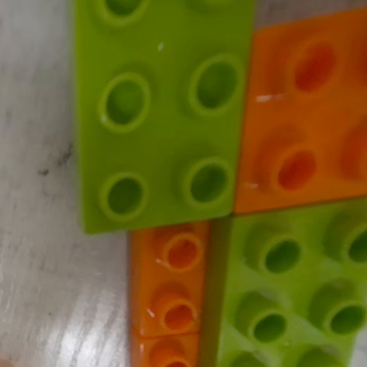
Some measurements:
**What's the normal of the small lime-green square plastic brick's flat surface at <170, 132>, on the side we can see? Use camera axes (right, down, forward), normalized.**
(0.47, 0.12, -0.88)

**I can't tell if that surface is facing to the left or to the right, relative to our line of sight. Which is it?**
Right.

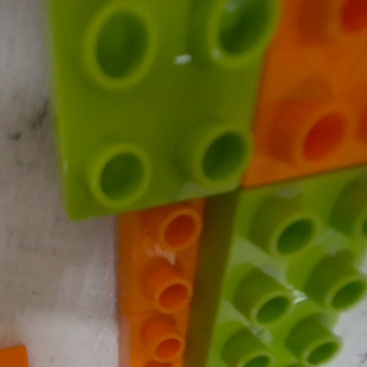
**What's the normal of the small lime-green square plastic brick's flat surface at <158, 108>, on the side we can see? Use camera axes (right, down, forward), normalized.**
(0.54, 0.27, -0.80)

